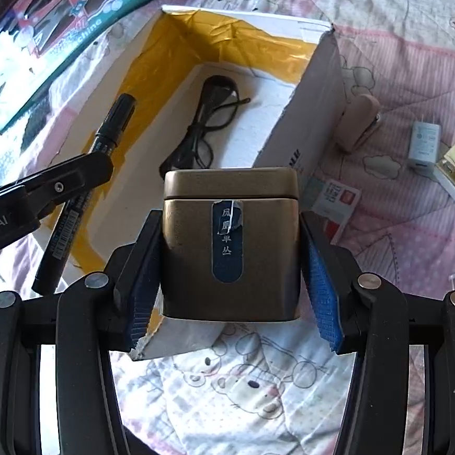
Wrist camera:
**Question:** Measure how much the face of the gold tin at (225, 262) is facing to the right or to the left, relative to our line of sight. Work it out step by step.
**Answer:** Normal (right, down, forward): (-0.11, 0.00, -0.99)
Result: to the left by 7 deg

